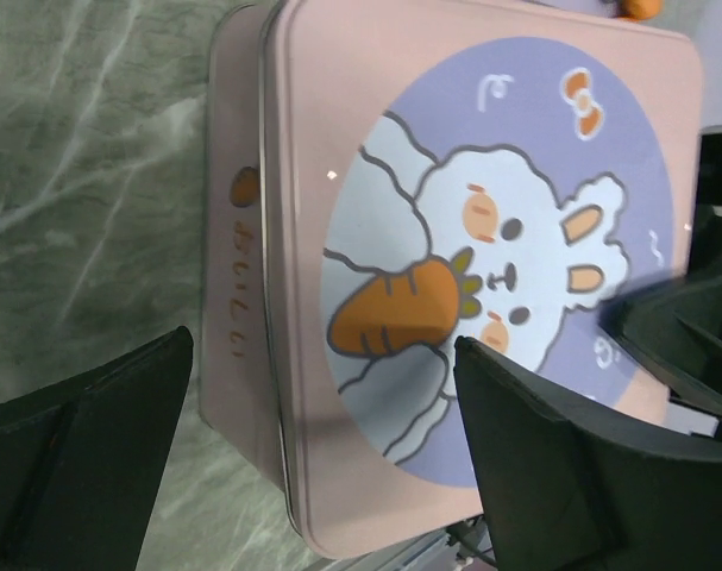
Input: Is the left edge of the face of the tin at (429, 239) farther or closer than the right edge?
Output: Closer
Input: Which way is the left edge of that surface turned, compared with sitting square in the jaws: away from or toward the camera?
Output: Toward
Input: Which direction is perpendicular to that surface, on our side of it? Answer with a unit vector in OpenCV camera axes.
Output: x=0.45, y=0.15, z=-0.88
